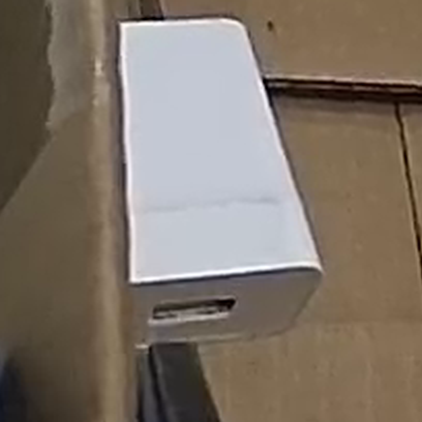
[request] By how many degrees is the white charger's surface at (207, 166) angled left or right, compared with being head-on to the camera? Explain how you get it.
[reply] Normal (right, down, forward): [0.27, -0.50, -0.82]
Result: 19 degrees right
